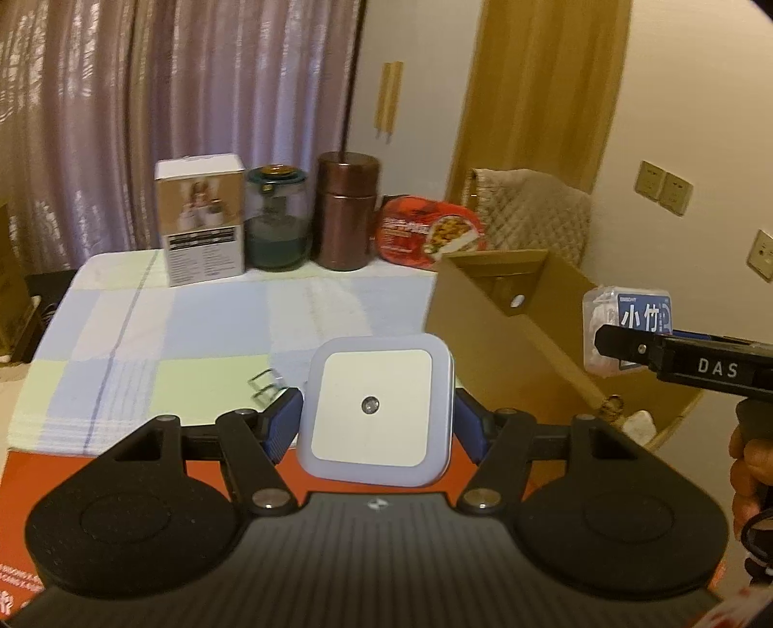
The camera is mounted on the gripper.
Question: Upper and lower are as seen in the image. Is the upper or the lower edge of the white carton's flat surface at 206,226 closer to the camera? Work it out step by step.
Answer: Normal (right, down, forward): x=0.51, y=0.57, z=-0.65
Result: Upper

